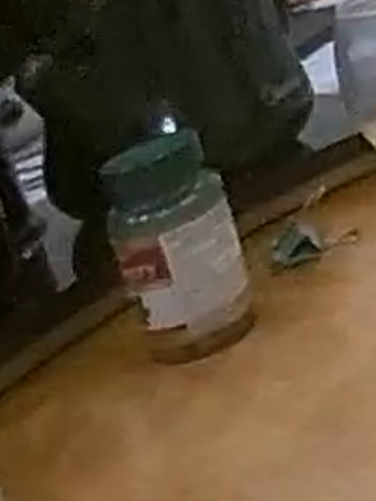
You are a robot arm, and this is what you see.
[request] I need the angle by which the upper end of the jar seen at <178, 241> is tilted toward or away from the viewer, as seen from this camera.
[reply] 11° toward
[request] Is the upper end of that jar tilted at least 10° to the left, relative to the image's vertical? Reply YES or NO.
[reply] YES
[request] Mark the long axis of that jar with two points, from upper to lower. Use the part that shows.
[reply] <144, 133> and <215, 349>
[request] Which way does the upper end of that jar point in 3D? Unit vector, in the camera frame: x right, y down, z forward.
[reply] [-0.35, -0.92, -0.19]
